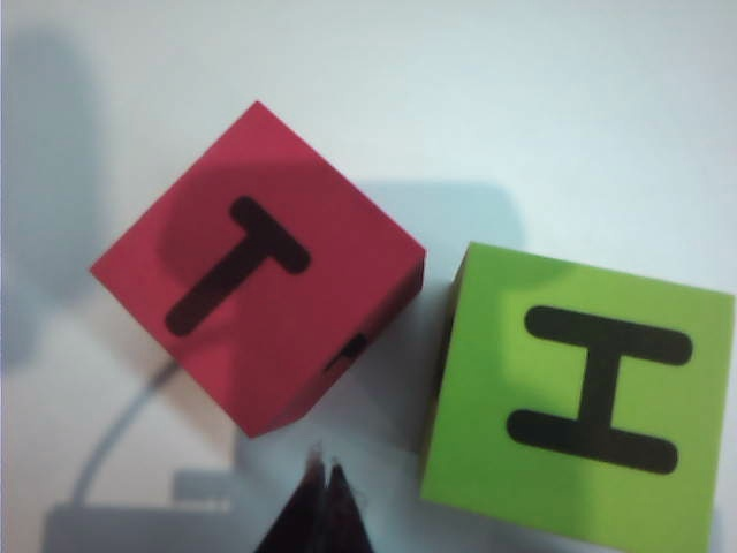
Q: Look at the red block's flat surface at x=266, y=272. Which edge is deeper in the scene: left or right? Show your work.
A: Normal (right, down, forward): (-0.08, -0.17, -0.98)
Result: left
